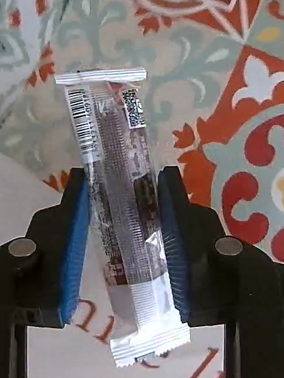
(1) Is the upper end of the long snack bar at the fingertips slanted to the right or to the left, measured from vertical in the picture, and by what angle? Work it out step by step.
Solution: Ends: upper (97,69); lower (159,360)
Result: 12 degrees left.
